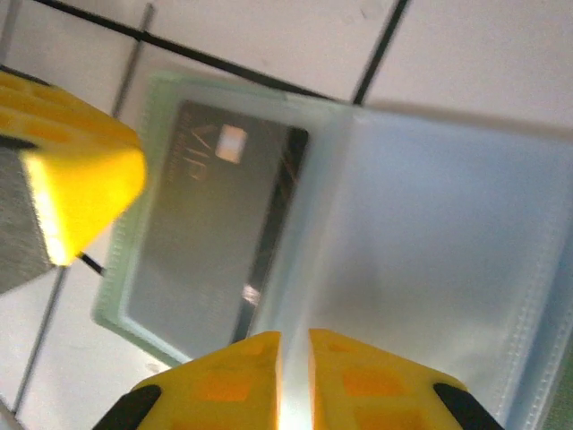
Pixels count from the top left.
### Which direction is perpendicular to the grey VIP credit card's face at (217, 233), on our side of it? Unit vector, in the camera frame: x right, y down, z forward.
[-0.50, -0.05, -0.87]

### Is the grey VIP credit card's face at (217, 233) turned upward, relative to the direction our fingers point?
yes

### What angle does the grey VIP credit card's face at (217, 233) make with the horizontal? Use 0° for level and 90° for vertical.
3 deg

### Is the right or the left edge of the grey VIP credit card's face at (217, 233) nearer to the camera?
the right edge

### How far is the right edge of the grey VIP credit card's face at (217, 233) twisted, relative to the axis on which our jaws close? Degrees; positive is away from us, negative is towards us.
-29

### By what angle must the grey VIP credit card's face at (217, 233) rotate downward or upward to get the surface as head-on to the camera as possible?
0 deg

